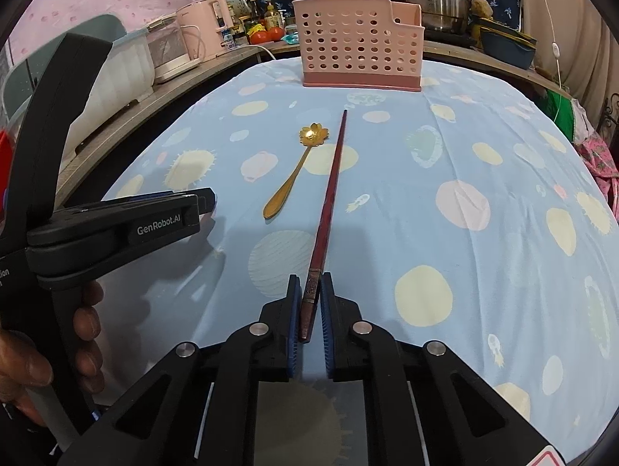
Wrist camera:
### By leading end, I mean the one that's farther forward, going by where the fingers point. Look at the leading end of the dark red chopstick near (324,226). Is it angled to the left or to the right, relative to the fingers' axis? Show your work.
Ends: upper (346,109); lower (299,342)
Axis, lower to upper (right, down, forward): (0.19, -0.78, 0.60)
Fingers: (0.00, -0.29, 0.96)
Result: To the right.

